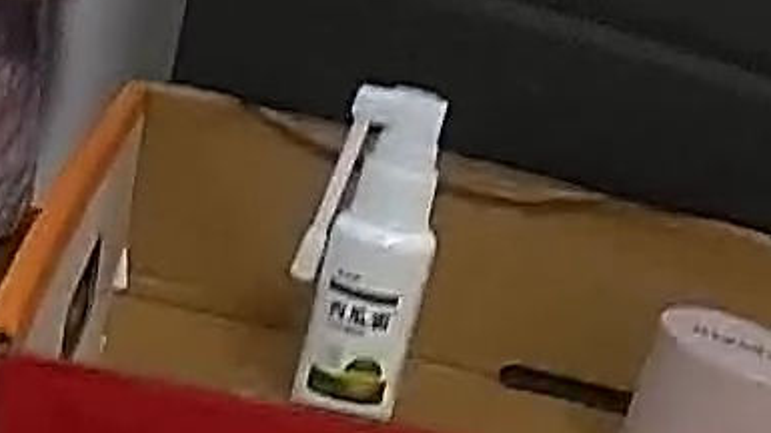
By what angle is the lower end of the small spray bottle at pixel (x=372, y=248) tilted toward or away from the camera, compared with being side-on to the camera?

8° away from the camera

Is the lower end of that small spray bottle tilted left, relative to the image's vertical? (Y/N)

Y

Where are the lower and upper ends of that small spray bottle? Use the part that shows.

(x=346, y=411) and (x=397, y=86)

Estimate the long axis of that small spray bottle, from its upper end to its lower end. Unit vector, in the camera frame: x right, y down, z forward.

(-0.16, 0.98, 0.11)

